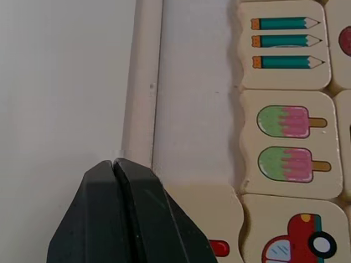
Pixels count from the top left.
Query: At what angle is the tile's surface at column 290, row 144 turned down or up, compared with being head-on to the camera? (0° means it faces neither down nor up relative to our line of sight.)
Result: 18 degrees up
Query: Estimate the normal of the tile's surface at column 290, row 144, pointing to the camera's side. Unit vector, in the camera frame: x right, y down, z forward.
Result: (0.03, -0.34, -0.94)
